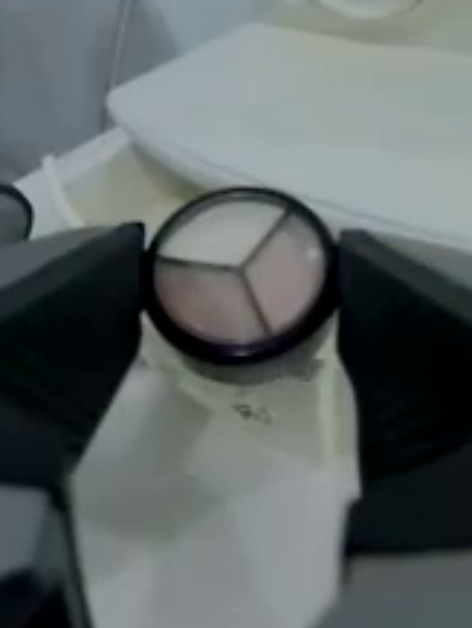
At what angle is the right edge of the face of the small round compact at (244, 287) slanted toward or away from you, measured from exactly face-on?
1 deg toward
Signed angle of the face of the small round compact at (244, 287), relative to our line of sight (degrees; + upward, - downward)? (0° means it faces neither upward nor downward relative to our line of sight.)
10
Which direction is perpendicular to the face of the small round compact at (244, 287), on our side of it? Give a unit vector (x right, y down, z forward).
[-0.04, -0.13, -0.99]
